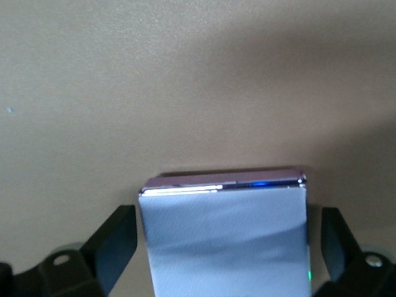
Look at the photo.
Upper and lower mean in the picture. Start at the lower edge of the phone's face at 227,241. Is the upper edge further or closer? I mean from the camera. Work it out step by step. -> Normal (right, down, forward): [-0.21, 0.36, -0.91]
Result: closer
